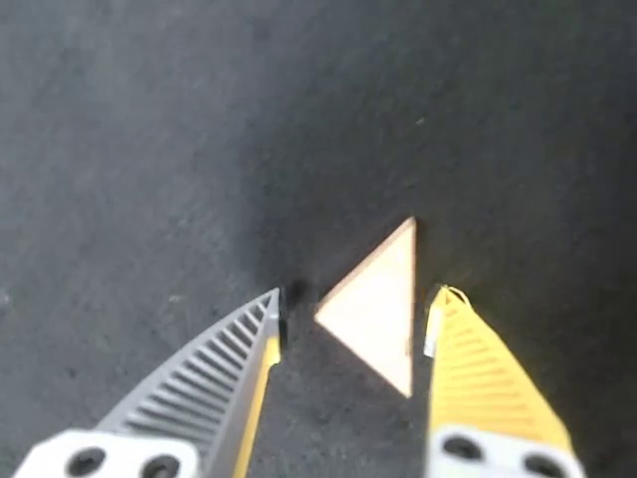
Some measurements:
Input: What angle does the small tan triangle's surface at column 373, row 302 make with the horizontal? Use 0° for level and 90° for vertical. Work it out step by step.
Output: Normal (right, down, forward): (-0.14, 0.27, -0.95)
Up: (-0.08, 0.30, -0.95)
Result: 4 degrees
